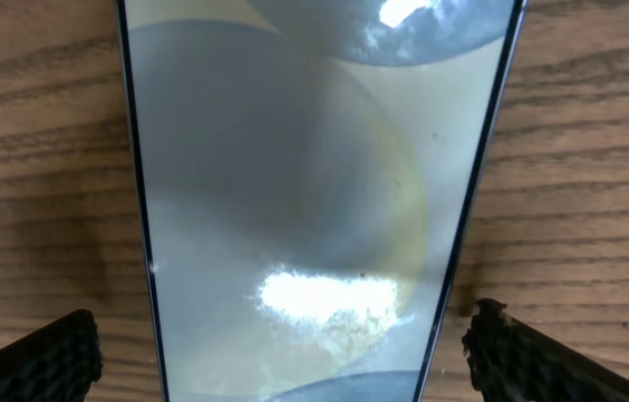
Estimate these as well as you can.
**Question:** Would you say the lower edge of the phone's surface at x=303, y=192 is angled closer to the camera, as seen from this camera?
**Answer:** nope

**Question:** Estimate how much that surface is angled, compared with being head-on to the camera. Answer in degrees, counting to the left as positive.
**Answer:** -3

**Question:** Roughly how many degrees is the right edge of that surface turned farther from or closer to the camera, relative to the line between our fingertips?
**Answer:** closer by 2°

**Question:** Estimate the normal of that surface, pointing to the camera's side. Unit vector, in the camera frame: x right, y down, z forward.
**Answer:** [0.07, 0.33, -0.94]

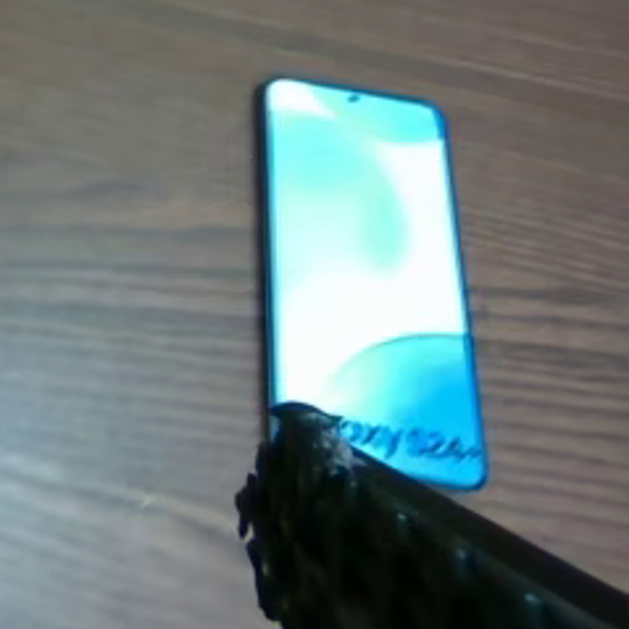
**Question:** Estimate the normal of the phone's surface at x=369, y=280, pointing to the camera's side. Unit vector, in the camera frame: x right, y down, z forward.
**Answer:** [0.52, -0.25, -0.82]

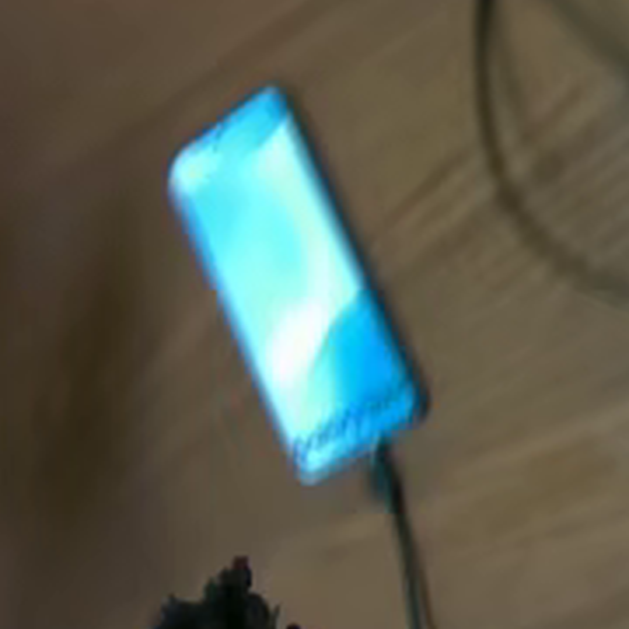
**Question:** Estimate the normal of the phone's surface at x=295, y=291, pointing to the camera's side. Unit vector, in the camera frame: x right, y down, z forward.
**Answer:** [-0.70, 0.10, -0.71]

